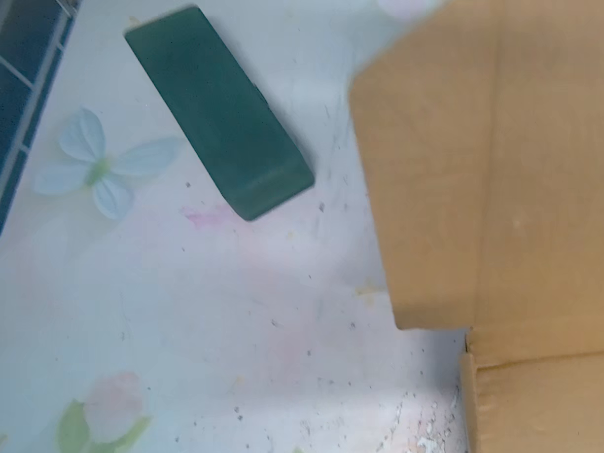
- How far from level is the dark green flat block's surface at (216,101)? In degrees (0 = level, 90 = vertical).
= 1 deg.
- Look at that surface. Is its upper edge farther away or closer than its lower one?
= Farther away.
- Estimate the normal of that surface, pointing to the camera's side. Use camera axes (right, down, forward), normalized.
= (-0.31, -0.51, -0.80)
